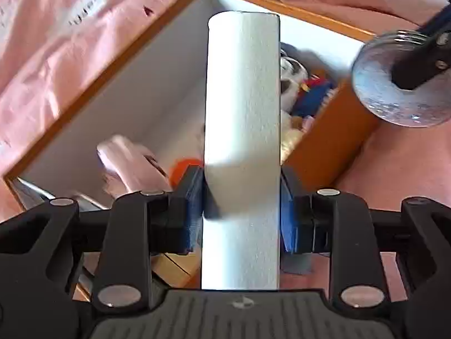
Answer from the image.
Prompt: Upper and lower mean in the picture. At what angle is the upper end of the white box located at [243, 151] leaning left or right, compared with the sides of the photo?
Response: Left by 2°.

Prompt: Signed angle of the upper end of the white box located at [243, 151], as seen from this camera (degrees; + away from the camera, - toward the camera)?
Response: 5

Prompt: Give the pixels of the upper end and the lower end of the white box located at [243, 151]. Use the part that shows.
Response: [239, 11] and [246, 290]

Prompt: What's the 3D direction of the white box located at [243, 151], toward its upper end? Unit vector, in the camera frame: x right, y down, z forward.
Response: [-0.02, -1.00, 0.04]

